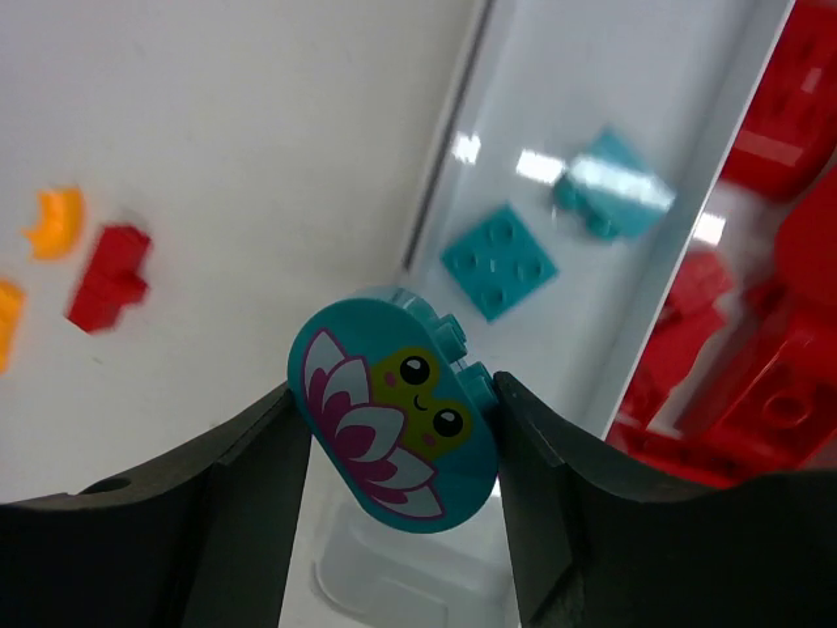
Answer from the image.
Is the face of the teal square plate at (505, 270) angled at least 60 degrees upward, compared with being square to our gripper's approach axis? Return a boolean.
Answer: false
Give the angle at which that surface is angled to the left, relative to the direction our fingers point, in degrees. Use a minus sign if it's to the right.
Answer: 13
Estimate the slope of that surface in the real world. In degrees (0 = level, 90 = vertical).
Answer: 3 degrees
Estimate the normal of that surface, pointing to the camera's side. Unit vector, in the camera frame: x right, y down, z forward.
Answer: [-0.18, 0.20, -0.96]
